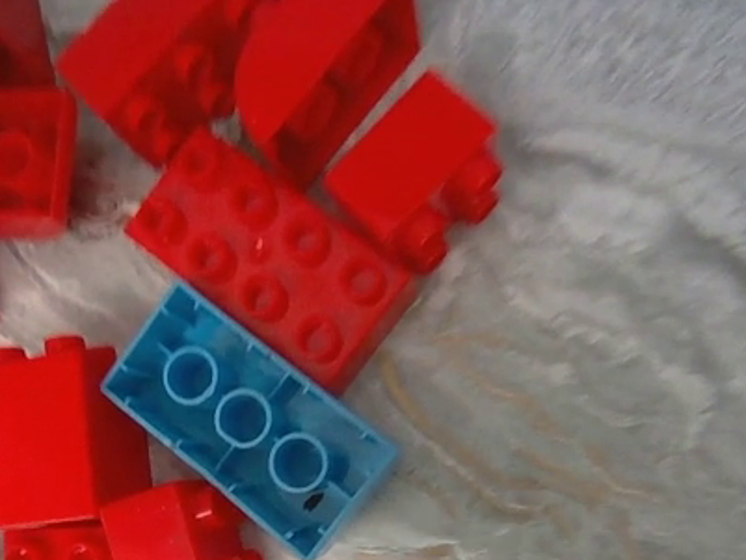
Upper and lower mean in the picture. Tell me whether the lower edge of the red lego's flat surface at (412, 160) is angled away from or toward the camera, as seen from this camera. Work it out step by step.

Normal (right, down, forward): (-0.09, -0.21, -0.97)
Result: Toward

